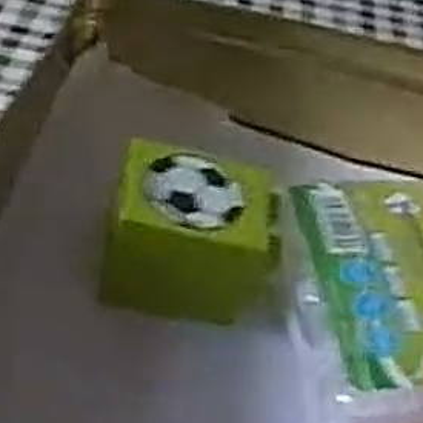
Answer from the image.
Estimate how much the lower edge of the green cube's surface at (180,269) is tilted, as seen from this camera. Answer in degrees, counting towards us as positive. -45
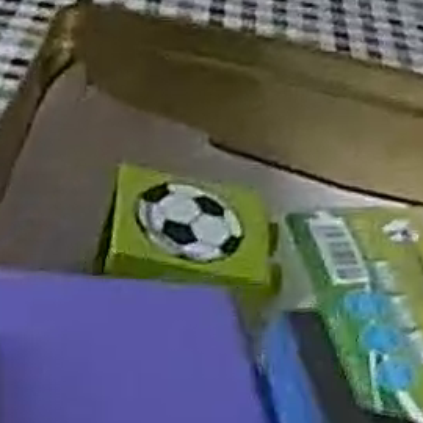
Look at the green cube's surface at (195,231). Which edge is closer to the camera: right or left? Left
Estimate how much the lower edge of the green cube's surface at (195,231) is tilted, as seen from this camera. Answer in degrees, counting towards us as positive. 46
